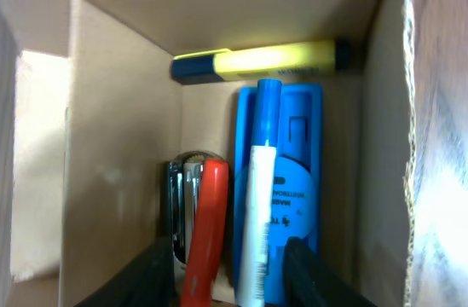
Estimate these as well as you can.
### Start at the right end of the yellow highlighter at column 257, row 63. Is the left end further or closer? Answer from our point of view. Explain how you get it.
Ends: left column 171, row 72; right column 350, row 54
Axis, right to left (right, down, forward): x=-0.95, y=-0.01, z=0.31
Result: Further

